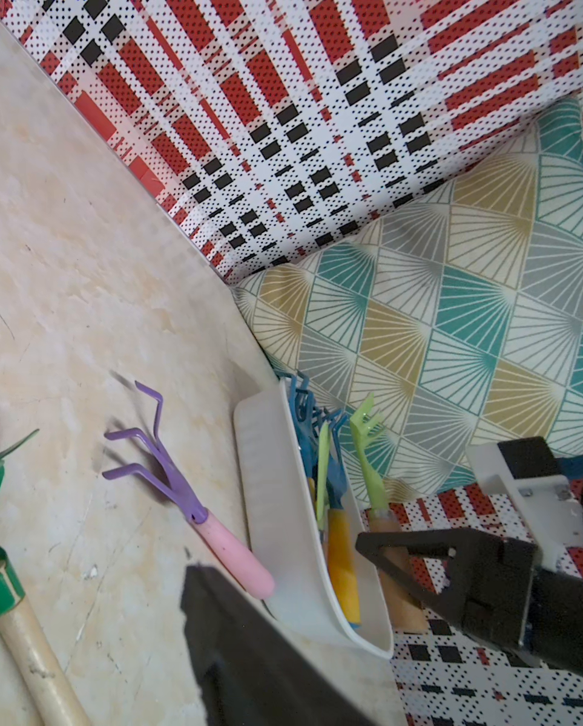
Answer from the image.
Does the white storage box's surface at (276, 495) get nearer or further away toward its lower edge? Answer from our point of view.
nearer
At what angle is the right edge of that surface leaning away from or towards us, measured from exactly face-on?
36° towards
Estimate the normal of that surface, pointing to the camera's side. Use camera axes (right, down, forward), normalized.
x=-0.57, y=-0.42, z=-0.71
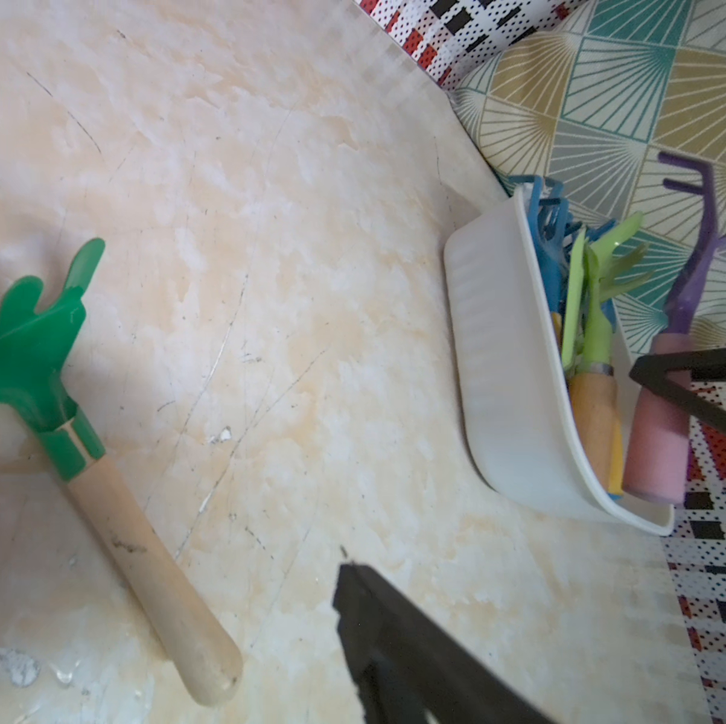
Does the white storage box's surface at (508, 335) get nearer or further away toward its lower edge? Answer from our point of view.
nearer
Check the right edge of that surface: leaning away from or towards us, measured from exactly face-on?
towards
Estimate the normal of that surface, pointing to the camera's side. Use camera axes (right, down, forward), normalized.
x=-0.74, y=-0.27, z=-0.61
